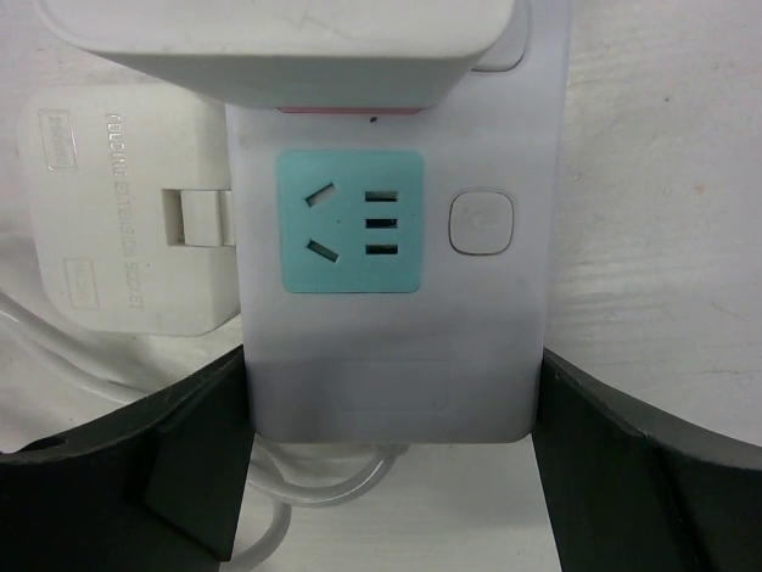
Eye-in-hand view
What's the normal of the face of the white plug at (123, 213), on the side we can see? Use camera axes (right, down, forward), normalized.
[-0.09, 0.23, -0.97]
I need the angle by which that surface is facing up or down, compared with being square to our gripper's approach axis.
35° up.
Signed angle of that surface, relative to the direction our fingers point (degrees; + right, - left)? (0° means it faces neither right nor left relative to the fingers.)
-4
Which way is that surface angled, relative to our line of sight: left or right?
Left.
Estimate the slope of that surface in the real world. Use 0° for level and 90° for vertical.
3°.
